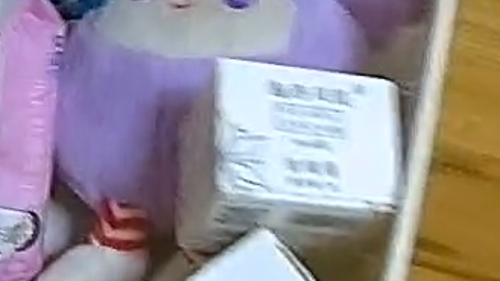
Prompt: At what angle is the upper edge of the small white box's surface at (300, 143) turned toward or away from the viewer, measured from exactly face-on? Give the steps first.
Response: Normal (right, down, forward): x=0.27, y=-0.37, z=-0.89
Result: away from the viewer by 22°

